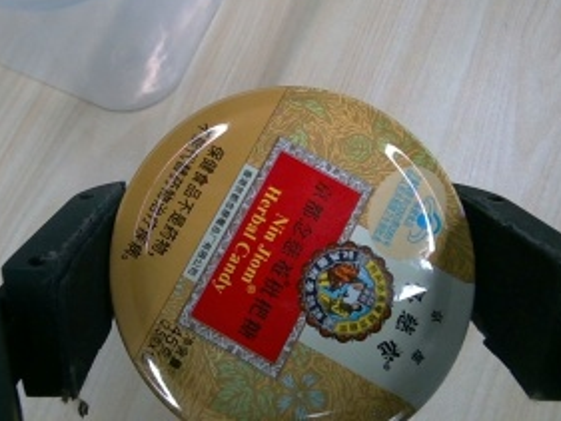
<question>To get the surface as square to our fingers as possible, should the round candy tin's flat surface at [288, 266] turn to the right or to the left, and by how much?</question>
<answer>0°.</answer>
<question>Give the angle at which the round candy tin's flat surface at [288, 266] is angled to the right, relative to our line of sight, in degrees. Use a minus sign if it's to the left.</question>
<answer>6</answer>
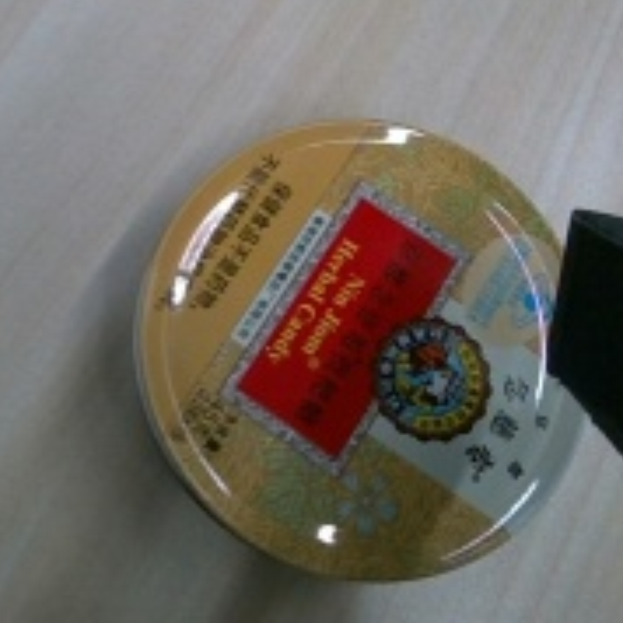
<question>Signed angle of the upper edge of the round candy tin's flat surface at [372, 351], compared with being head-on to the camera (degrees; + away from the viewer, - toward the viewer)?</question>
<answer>4</answer>
